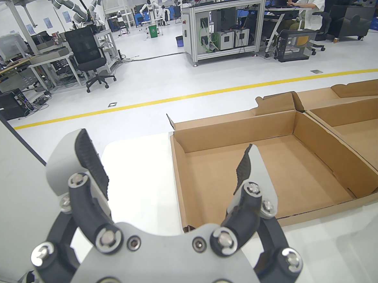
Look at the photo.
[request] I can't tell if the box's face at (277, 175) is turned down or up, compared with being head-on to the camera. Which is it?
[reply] up
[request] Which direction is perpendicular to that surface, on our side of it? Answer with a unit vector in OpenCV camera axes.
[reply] (-0.08, -0.74, -0.67)
